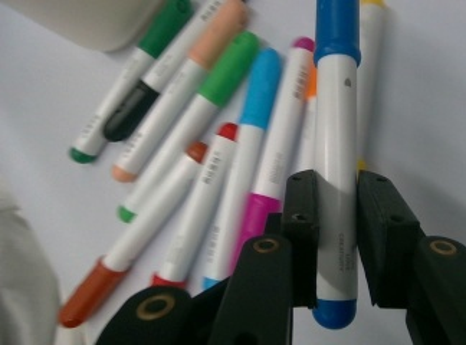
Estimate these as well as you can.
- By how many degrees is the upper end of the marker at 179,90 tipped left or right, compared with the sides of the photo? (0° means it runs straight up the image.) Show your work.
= Ends: upper 241,1; lower 118,180
Result: Right by 34 deg.
